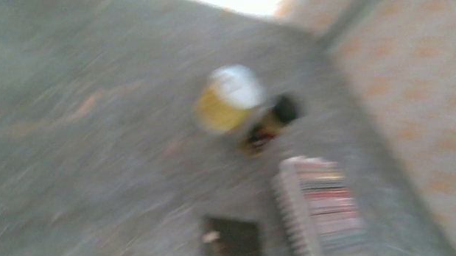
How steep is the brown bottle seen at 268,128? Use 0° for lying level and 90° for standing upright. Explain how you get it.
Ends: upper 294,100; lower 244,154
Axis, lower to upper (right, down, forward): (0.47, -0.60, -0.65)
Up: (0.49, -0.58, -0.65)
Result: 88°
